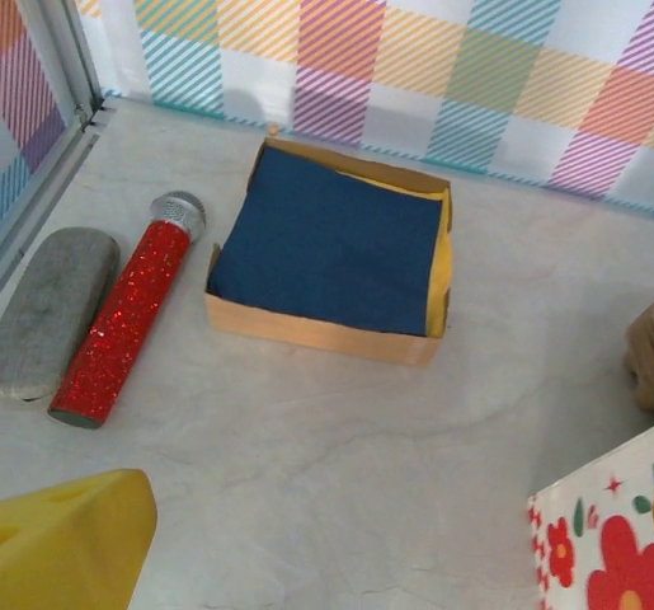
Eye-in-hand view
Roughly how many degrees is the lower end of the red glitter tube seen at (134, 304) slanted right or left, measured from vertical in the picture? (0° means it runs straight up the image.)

27 degrees left

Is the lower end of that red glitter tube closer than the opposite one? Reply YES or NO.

YES

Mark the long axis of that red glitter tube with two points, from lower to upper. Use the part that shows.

(73, 425) and (191, 193)

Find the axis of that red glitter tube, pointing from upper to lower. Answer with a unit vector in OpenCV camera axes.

[-0.22, 0.83, -0.51]

